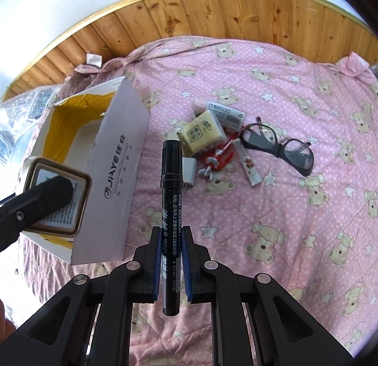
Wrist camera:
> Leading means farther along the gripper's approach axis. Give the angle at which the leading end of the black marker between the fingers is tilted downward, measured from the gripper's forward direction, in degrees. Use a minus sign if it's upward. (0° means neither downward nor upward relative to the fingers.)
-70
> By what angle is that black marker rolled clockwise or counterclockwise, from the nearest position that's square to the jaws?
0 degrees.
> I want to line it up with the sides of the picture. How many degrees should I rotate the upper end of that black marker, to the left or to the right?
0 degrees.
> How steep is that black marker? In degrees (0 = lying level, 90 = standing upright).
12 degrees.
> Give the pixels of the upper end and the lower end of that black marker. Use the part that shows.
(x=170, y=140) and (x=171, y=316)
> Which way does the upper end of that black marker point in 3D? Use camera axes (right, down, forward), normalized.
(-0.02, -0.99, 0.11)
